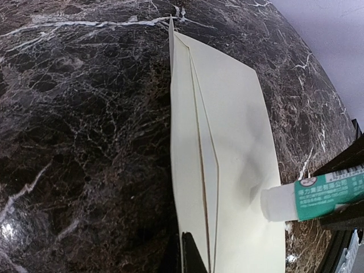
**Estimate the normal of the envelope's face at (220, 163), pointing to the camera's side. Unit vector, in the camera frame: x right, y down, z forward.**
x=0.44, y=-0.34, z=-0.83

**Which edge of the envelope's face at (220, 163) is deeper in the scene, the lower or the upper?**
upper

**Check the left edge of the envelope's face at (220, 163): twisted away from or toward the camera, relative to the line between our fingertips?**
toward

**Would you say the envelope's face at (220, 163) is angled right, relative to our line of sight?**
yes

